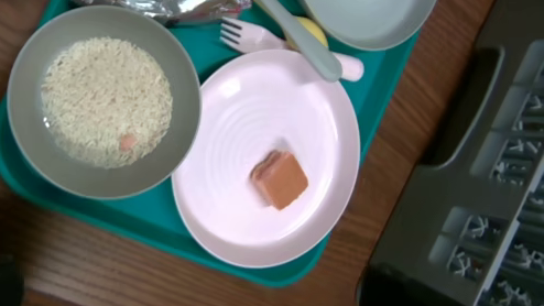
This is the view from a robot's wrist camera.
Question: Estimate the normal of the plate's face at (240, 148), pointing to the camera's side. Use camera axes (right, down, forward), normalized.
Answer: [0.55, 0.14, -0.82]

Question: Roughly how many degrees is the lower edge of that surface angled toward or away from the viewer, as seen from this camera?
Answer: Away from the viewer by 8°.

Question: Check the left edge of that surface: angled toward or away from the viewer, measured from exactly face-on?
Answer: Toward the viewer.

